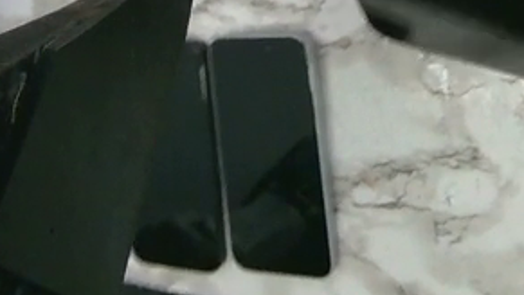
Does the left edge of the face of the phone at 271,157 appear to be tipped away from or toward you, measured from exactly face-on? Away from me.
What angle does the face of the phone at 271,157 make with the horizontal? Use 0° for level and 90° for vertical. 2°.
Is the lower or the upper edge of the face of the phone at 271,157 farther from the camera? The lower edge.
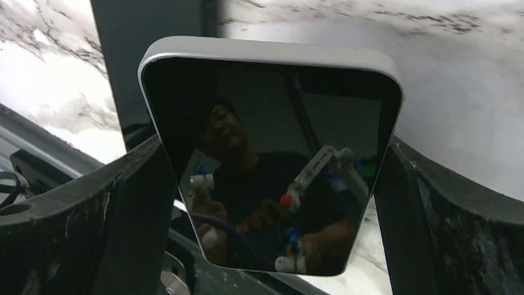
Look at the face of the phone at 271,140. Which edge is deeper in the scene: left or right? The left edge.
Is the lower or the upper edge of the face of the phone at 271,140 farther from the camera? The lower edge.
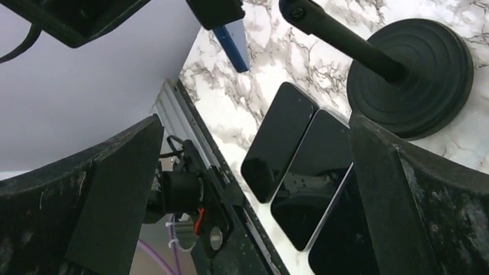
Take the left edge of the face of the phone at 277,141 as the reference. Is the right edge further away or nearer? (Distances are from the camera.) Nearer.
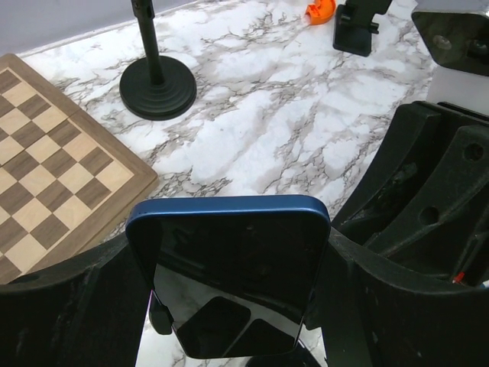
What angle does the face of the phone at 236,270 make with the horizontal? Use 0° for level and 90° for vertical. 61°.
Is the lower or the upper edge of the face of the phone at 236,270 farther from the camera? The lower edge.
